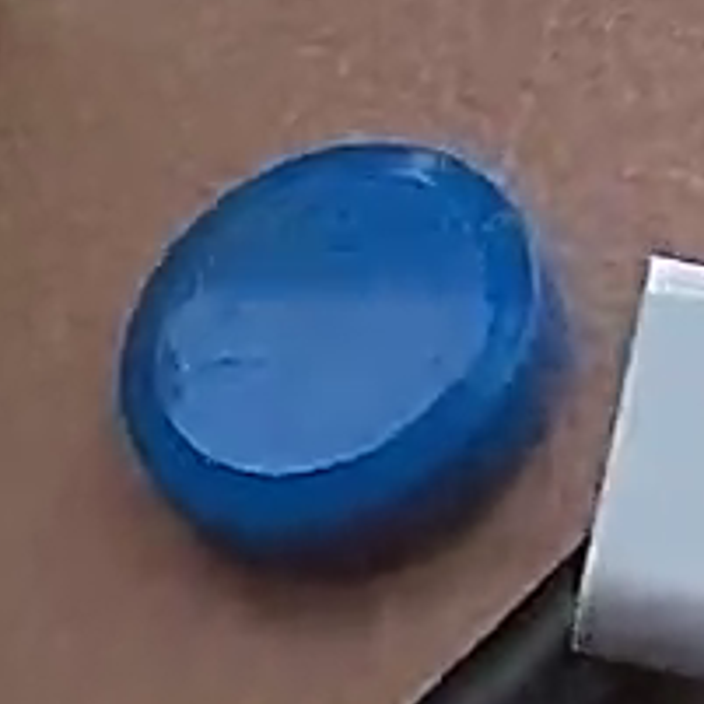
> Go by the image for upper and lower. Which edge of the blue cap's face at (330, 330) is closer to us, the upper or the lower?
lower
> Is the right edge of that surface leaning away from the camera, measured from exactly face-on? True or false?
false
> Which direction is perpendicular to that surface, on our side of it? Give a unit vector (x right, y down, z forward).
x=-0.34, y=-0.52, z=-0.79
